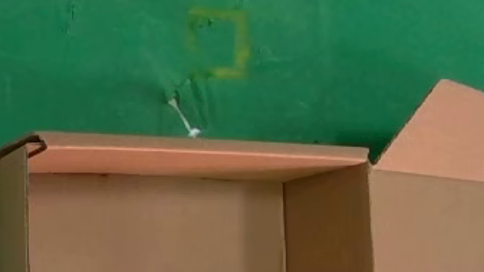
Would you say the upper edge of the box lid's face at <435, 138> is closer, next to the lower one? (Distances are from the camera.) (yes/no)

yes

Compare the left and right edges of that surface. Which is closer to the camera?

the left edge

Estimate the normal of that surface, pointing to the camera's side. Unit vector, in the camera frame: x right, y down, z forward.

(0.70, 0.30, -0.64)

